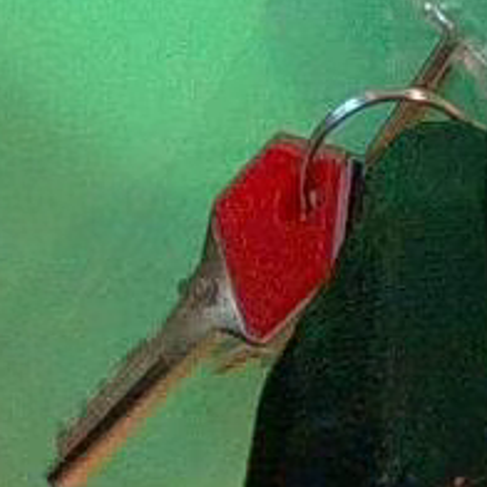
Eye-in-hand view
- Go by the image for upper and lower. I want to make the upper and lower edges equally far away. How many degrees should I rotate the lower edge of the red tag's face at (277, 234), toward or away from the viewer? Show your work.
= Normal (right, down, forward): (-0.52, 0.04, -0.85)
Result: turn it 2° toward the viewer
